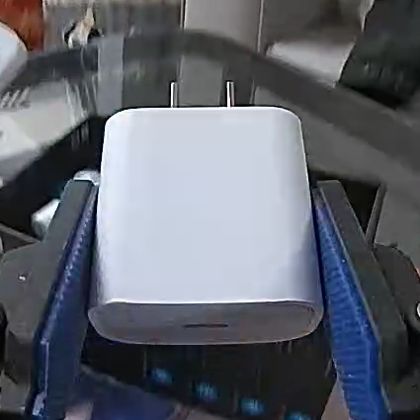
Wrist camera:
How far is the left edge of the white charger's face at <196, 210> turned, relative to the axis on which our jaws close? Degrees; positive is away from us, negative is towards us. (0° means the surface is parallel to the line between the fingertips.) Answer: 5
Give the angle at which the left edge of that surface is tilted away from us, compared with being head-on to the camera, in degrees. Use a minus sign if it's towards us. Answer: 5
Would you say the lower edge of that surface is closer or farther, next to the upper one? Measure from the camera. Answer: Closer.
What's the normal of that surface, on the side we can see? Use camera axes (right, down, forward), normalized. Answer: (-0.07, -0.35, -0.93)
